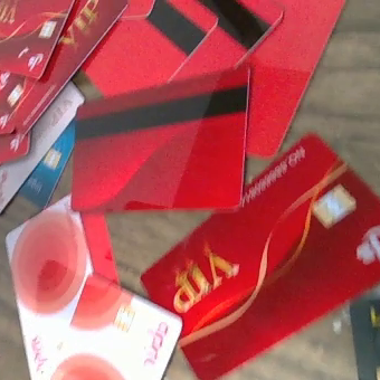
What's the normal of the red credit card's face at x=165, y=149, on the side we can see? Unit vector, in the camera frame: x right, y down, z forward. x=-0.46, y=-0.20, z=-0.87
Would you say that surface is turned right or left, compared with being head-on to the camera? Left.
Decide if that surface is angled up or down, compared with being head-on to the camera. Up.
